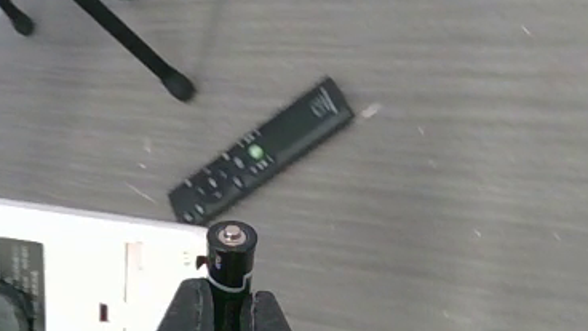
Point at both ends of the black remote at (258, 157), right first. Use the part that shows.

(343, 95) and (176, 217)

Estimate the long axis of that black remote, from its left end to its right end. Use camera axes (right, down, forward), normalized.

x=0.80, y=-0.56, z=-0.21

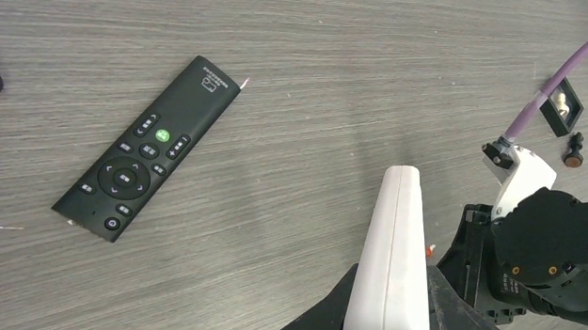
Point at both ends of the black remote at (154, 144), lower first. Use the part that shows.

(83, 226) and (220, 69)

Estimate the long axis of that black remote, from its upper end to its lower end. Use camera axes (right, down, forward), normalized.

x=-0.50, y=0.76, z=-0.41

